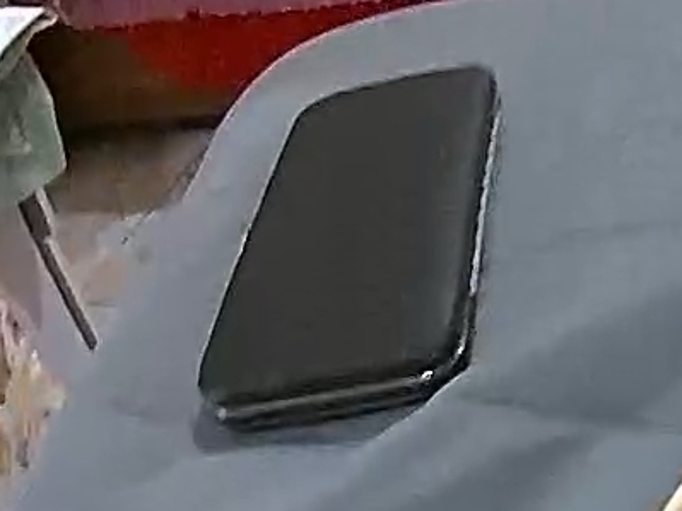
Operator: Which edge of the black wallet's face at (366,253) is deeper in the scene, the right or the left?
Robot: Left.
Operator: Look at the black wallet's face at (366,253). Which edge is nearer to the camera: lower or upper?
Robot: Lower.
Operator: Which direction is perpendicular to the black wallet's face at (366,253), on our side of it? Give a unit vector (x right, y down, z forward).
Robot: [-0.35, -0.76, -0.55]
